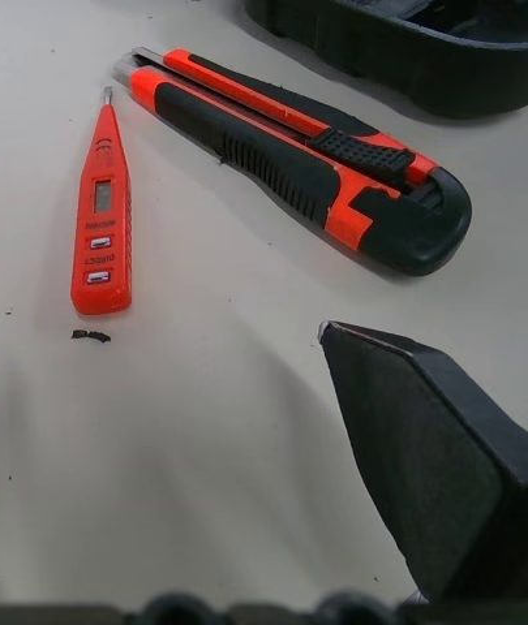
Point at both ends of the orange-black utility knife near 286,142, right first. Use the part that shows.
463,241 and 122,52
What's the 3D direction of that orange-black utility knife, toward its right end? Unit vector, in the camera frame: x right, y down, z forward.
[0.71, 0.60, -0.37]
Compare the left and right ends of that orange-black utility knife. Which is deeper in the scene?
the left end
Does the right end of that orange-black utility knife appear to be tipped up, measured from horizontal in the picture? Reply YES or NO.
NO
